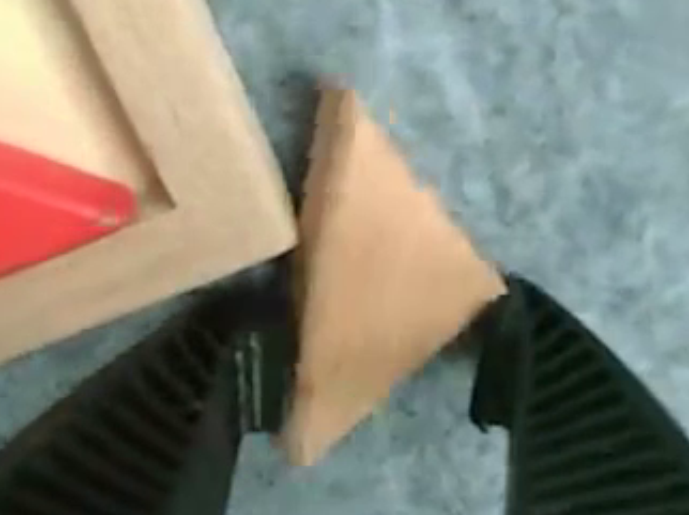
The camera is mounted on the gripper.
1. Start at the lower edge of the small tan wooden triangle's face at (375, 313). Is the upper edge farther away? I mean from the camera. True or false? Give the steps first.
Normal (right, down, forward): x=0.24, y=0.42, z=-0.87
Result: False
